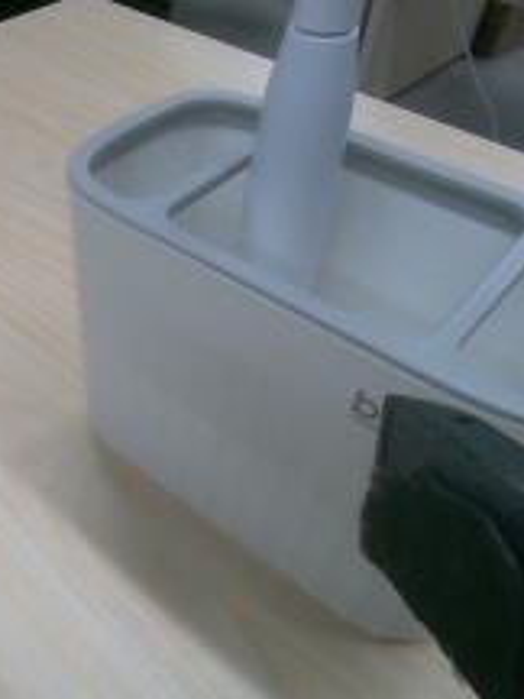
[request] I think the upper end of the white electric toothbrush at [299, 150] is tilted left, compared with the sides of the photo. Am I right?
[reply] Nope
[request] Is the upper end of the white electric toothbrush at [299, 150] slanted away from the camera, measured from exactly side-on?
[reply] Nope
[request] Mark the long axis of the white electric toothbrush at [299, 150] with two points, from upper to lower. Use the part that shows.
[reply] [329, 0] and [273, 282]
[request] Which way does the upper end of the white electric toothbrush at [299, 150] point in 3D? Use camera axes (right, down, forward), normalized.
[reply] [0.14, -0.75, -0.65]
